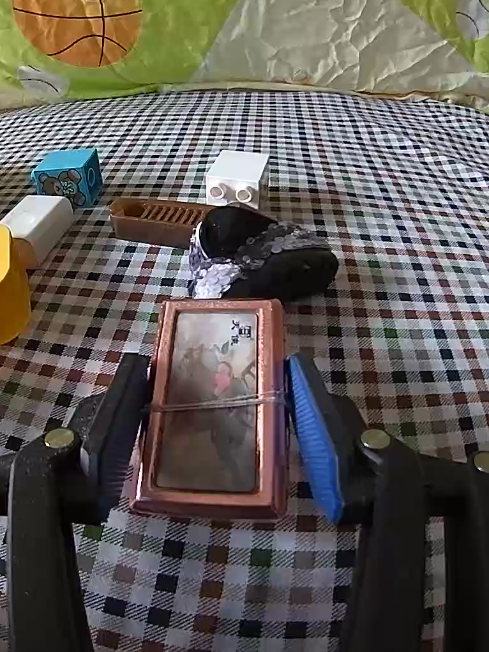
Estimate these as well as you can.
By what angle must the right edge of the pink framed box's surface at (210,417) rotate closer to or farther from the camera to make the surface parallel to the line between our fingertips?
Turn it 8 degrees farther from the camera
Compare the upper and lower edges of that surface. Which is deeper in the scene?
Upper
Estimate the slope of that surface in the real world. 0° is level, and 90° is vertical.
14 degrees
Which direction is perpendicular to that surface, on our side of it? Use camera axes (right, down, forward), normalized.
[-0.07, -0.46, -0.89]
